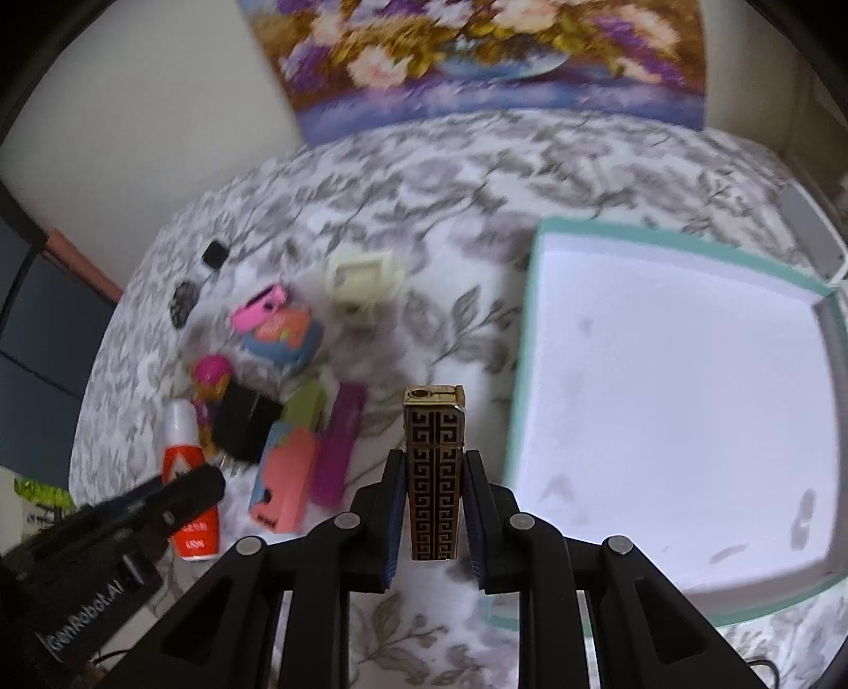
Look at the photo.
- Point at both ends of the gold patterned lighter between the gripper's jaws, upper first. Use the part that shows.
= (437,385) and (432,560)
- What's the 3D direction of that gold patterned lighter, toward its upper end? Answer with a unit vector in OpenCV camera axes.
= x=0.00, y=-0.96, z=-0.28
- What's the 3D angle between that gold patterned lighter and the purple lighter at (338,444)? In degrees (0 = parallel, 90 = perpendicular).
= 43°
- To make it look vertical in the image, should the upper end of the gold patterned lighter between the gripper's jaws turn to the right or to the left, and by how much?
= Turn it left by 1°
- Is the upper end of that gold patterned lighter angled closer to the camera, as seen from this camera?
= Yes
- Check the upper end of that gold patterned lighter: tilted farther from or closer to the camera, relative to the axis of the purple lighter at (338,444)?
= Closer
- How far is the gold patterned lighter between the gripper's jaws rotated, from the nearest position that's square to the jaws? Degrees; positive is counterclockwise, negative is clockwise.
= 0
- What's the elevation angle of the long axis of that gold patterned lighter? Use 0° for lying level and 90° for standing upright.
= 42°
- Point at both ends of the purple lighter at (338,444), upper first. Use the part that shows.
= (355,382) and (322,506)
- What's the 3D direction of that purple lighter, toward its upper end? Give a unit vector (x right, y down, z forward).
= x=0.22, y=-0.89, z=0.41
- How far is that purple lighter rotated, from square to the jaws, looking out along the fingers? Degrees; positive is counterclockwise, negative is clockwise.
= -15
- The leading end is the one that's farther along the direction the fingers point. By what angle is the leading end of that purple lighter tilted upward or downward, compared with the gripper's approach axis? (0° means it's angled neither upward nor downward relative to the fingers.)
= Up by 55°
